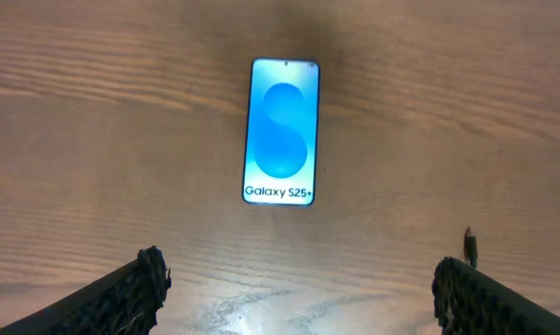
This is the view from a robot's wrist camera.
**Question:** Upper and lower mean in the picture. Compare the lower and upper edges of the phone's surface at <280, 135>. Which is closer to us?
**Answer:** lower

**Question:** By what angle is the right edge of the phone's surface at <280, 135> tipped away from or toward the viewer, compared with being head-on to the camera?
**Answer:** toward by 1°

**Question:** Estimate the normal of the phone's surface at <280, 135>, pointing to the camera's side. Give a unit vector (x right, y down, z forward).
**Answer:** x=-0.03, y=-0.11, z=-0.99

